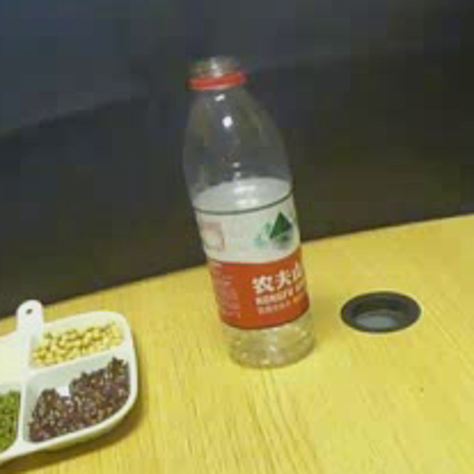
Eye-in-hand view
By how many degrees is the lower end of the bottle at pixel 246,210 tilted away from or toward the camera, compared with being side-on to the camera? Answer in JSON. {"direction": "away", "degrees": 11}
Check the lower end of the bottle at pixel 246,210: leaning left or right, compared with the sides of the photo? right
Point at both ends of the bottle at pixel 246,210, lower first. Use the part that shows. 275,365 and 214,57
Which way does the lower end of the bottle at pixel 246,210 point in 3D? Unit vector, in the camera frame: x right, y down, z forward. (0.16, 0.96, 0.21)
